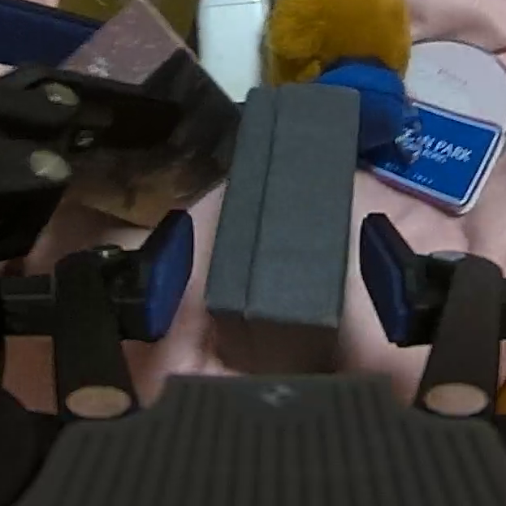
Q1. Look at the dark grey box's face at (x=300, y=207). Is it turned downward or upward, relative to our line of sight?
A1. up

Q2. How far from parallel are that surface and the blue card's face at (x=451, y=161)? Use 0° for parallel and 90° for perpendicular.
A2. 15°

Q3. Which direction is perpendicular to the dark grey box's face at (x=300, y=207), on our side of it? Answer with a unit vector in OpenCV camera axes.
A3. x=0.03, y=-0.27, z=-0.96

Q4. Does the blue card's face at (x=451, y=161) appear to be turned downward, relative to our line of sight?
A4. nope

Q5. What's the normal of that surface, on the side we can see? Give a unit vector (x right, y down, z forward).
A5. x=-0.21, y=-0.34, z=-0.92

